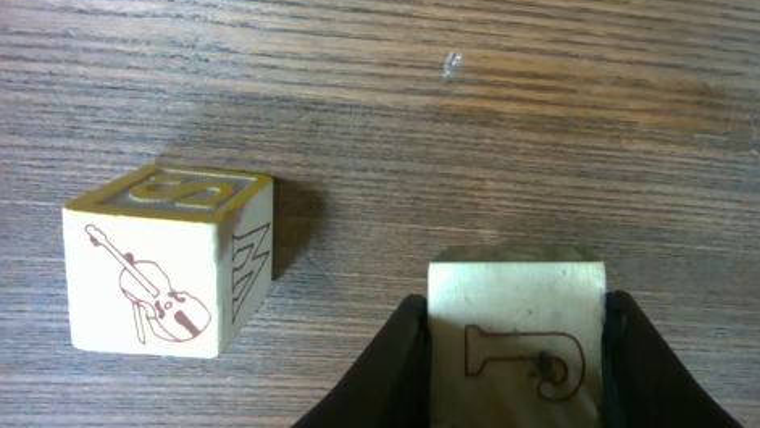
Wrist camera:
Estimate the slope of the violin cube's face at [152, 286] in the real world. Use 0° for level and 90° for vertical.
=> 1°.
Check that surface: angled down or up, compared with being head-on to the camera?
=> Down.
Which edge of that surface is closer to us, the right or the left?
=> Right.
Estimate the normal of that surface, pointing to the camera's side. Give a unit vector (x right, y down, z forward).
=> x=-0.18, y=0.39, z=-0.90
